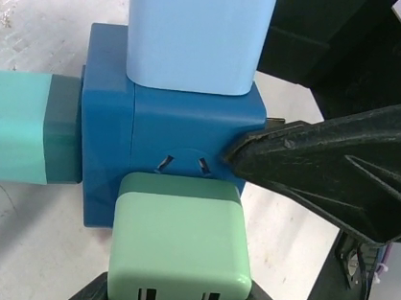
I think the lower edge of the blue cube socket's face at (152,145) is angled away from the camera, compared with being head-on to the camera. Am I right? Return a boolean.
True
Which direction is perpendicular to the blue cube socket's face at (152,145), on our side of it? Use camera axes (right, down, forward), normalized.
(0.07, 0.55, -0.83)
